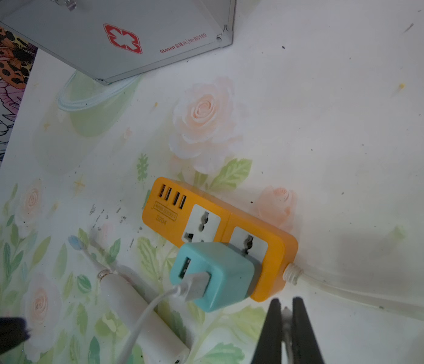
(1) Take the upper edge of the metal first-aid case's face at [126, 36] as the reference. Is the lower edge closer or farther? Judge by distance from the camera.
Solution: farther
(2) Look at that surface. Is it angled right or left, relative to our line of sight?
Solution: left
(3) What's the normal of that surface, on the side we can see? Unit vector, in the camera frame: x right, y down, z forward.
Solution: [-0.12, 0.97, -0.20]
